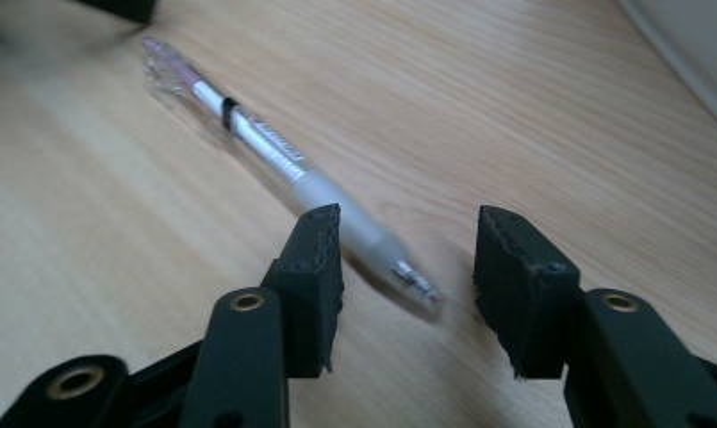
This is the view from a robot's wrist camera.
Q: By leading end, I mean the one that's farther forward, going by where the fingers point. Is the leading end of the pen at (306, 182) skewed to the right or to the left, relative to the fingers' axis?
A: left
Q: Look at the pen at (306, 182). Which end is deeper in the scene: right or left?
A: left
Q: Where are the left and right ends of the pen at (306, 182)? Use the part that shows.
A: (145, 38) and (441, 303)
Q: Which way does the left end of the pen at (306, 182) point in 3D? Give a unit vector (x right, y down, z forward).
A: [-0.70, -0.62, 0.36]
